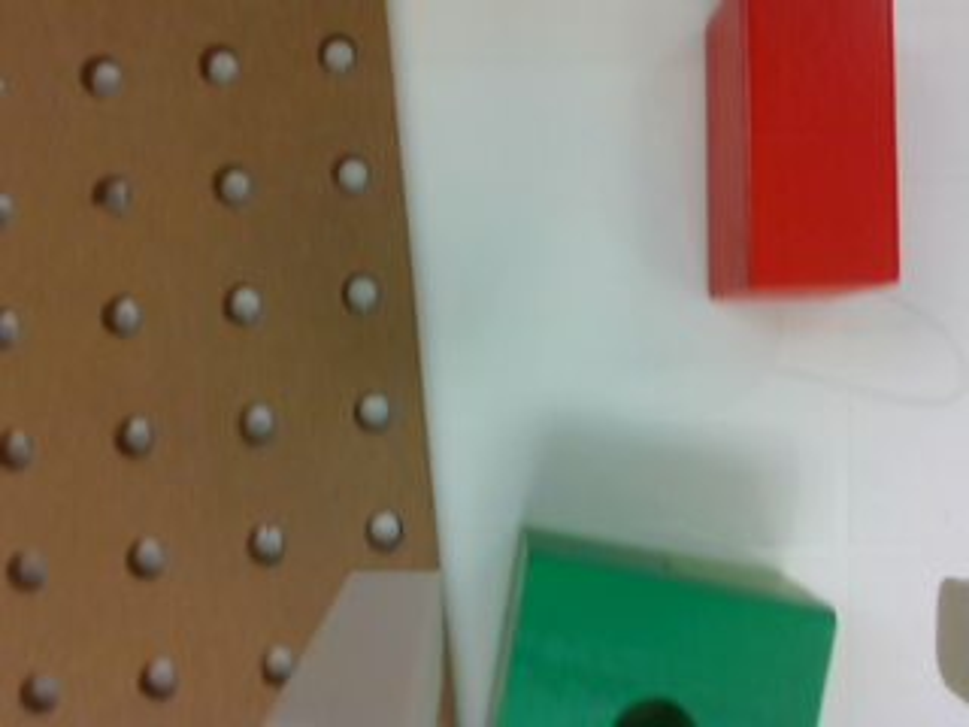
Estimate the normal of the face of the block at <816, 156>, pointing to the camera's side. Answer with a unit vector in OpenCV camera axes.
x=0.00, y=-0.02, z=-1.00
